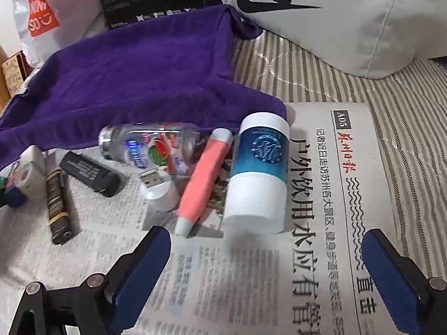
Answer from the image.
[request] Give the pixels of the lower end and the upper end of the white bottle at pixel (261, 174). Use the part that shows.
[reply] (252, 236) and (270, 113)
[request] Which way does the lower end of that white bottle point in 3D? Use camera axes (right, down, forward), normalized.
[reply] x=-0.20, y=0.86, z=-0.46
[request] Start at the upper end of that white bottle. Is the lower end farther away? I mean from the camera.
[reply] No.
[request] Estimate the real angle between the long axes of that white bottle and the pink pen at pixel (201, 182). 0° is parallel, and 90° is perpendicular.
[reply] 8 degrees.
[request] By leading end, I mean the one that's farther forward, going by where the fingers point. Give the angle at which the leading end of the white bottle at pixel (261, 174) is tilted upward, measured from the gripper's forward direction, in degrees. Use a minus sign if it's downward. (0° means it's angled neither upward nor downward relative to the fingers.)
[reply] 44
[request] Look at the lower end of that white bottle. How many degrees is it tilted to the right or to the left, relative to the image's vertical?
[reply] To the left by 8 degrees.
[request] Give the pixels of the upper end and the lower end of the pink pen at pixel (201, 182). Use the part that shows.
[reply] (225, 128) and (180, 236)
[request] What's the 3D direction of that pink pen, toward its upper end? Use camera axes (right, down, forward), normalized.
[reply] x=0.33, y=-0.83, z=0.44
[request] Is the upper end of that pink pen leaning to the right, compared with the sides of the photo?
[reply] Yes.
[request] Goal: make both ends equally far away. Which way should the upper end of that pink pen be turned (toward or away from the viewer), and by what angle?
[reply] Turn it toward the viewer by 22 degrees.
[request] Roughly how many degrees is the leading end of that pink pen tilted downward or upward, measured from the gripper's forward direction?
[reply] Upward by 43 degrees.
